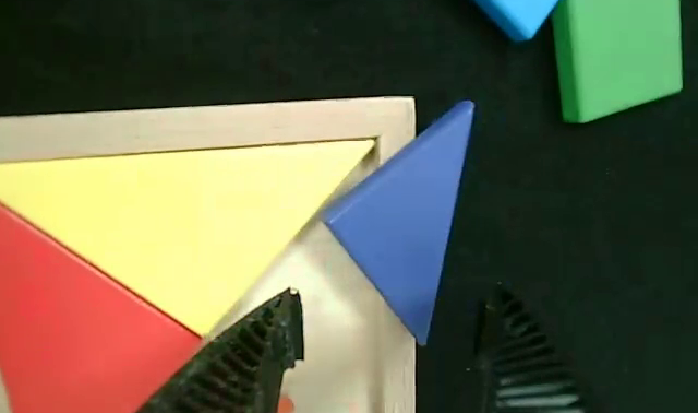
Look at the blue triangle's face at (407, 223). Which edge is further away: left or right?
Right

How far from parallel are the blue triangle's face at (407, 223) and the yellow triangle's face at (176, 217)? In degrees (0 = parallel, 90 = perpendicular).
3°

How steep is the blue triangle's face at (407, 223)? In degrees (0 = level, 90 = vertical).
3°

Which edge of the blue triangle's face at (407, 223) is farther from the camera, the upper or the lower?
Lower

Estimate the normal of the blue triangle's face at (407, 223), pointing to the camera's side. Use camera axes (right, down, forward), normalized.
(0.30, 0.22, -0.93)

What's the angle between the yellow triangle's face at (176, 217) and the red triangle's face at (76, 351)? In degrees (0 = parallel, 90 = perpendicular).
1°

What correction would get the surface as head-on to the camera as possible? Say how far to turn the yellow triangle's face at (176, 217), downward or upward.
Turn it up by 13°

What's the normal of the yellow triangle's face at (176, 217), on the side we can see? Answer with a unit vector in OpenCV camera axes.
(0.25, 0.21, -0.95)

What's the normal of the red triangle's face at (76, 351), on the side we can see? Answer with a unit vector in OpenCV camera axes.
(0.24, 0.21, -0.95)

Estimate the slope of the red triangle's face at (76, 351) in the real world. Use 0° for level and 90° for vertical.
2°

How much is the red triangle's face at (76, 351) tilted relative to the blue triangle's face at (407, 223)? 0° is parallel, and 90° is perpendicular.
4°

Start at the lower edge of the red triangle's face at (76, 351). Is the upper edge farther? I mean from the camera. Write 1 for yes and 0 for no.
0

